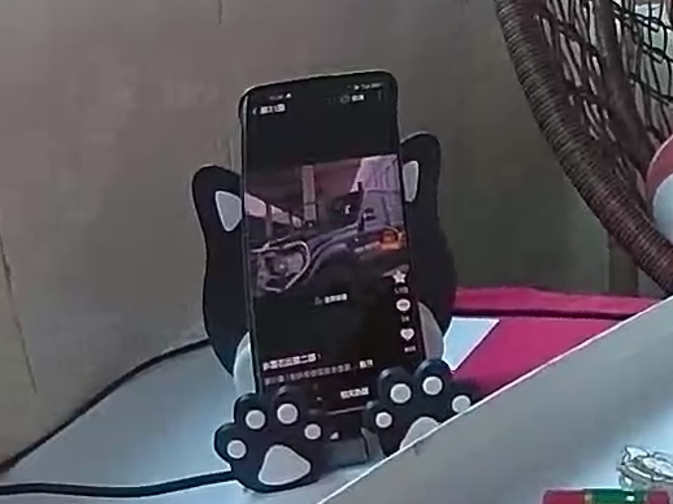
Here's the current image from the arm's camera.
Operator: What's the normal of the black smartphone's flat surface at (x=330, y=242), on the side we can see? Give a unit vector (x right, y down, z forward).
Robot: [-0.05, -0.36, -0.93]
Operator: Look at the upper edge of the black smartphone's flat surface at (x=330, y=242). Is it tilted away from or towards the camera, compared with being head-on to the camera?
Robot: away
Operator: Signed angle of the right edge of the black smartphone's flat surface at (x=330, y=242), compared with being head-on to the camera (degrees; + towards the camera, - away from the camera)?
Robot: 4
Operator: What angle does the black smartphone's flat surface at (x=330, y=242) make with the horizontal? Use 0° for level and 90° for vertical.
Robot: 54°
